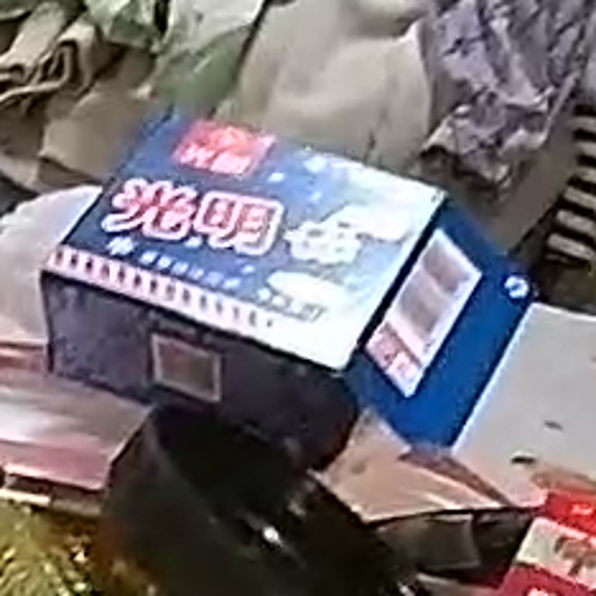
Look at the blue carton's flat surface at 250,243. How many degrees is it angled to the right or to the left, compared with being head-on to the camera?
3° to the right
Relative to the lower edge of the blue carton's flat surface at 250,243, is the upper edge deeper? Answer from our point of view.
yes
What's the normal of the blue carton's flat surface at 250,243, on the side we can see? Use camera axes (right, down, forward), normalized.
x=0.06, y=-0.70, z=-0.71
